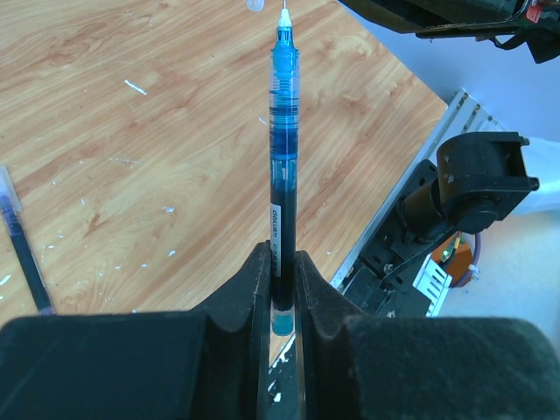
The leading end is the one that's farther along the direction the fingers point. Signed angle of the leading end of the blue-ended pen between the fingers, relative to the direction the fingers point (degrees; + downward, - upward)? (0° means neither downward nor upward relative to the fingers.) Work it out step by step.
Ends: upper (x=284, y=3); lower (x=281, y=334)
Axis, lower to upper (right, down, forward): (0.00, -0.94, -0.34)
Fingers: (0.03, -0.76, 0.65)
Result: -60
